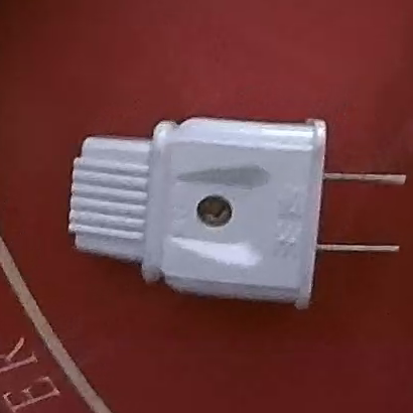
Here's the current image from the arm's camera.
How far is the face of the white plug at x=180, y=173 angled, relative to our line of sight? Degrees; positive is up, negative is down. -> -8
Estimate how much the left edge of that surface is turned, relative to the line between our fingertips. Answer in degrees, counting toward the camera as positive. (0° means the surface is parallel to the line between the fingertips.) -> -7
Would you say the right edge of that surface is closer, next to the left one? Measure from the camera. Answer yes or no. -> Yes.
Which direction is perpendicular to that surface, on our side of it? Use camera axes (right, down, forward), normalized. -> x=-0.13, y=0.20, z=-0.97
